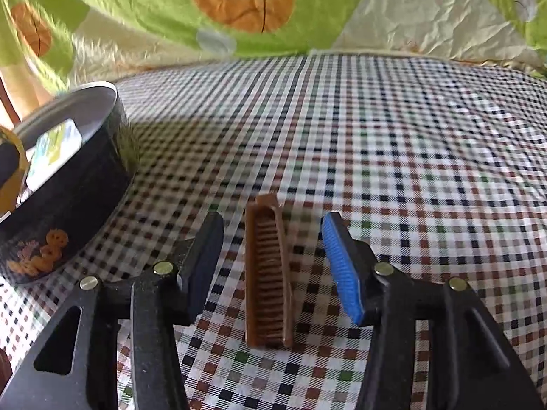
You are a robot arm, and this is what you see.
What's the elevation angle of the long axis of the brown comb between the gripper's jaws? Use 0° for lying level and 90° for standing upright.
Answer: 1 deg
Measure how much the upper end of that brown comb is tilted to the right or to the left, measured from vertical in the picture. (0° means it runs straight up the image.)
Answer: 2 deg to the left
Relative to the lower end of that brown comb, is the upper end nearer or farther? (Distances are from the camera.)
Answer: Farther
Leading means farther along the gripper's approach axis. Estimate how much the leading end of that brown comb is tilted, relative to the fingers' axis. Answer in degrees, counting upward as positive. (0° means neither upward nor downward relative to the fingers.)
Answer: 24
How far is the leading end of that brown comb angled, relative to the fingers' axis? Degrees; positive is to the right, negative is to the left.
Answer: -3
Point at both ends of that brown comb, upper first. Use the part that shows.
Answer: (264, 195) and (270, 349)
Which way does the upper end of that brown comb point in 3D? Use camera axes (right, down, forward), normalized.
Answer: [-0.05, -0.78, 0.63]
